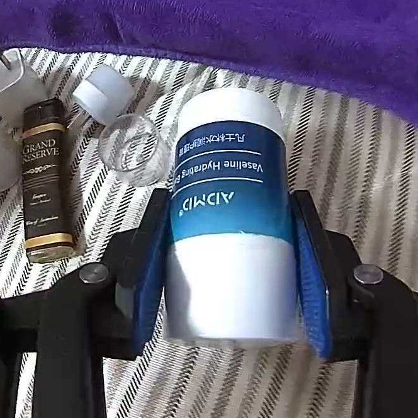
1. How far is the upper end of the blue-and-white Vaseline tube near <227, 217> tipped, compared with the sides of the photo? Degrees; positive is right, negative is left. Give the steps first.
Ends: upper <228, 88>; lower <226, 344>
Result: 1
